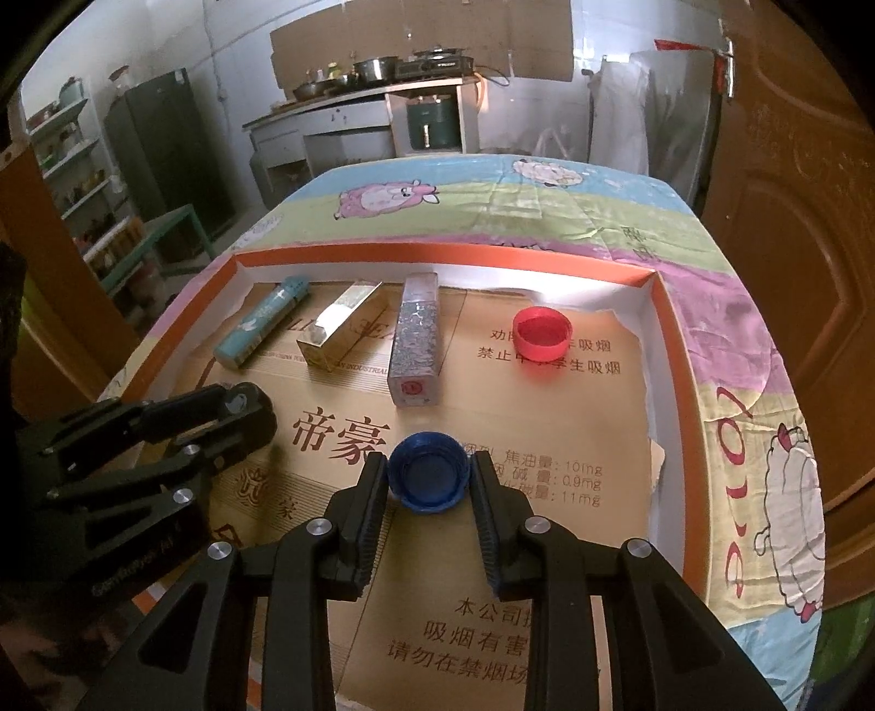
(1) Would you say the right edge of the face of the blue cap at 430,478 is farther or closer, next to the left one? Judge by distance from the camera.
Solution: closer
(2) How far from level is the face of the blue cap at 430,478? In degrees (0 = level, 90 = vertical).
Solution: 25 deg
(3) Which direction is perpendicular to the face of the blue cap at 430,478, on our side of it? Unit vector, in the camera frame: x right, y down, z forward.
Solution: x=-0.14, y=-0.29, z=-0.95
